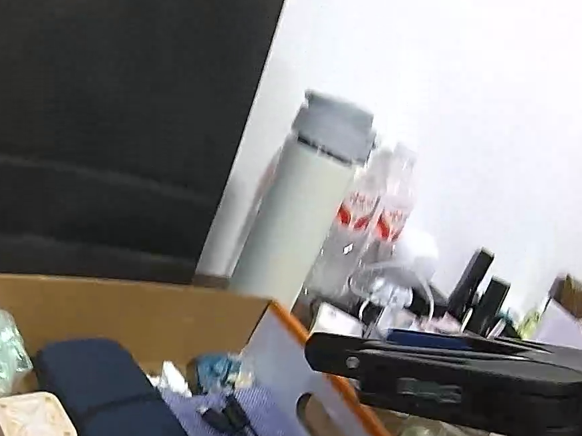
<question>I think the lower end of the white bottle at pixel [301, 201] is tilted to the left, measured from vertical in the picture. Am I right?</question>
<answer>yes</answer>
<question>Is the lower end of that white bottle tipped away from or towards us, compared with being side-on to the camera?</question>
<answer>away</answer>
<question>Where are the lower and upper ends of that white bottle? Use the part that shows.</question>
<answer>[254, 301] and [345, 101]</answer>
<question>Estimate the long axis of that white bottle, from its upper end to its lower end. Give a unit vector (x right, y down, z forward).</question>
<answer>(-0.42, 0.87, 0.25)</answer>
